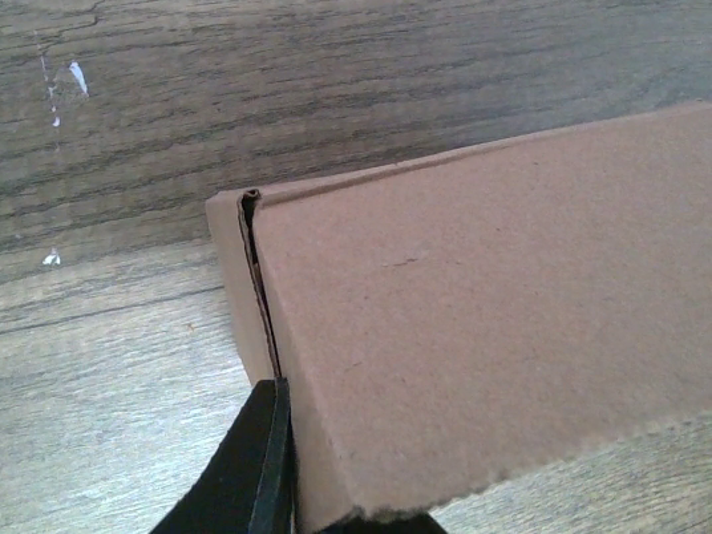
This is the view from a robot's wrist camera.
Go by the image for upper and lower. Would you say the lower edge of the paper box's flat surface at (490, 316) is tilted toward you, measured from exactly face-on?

Yes.

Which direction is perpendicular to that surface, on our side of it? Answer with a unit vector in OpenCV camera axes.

(0.01, -0.73, -0.68)

